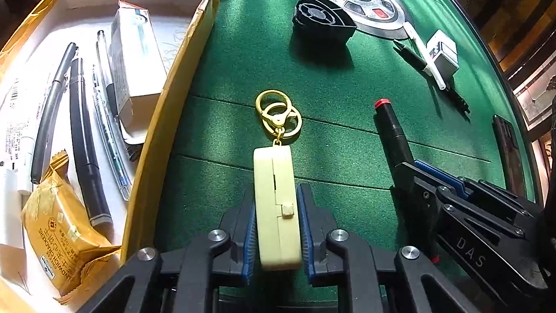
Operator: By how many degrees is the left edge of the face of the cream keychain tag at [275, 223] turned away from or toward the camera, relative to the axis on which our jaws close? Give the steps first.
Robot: Normal (right, down, forward): [-0.03, -0.33, -0.94]
Line between the fingertips: [1.00, 0.00, 0.02]
Result: away from the camera by 3 deg
